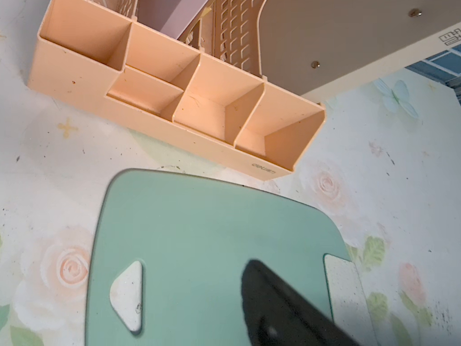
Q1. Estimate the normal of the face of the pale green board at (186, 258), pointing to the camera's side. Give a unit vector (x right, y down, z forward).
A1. x=0.63, y=-0.25, z=-0.74

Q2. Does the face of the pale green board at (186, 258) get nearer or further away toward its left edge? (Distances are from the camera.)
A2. Nearer.

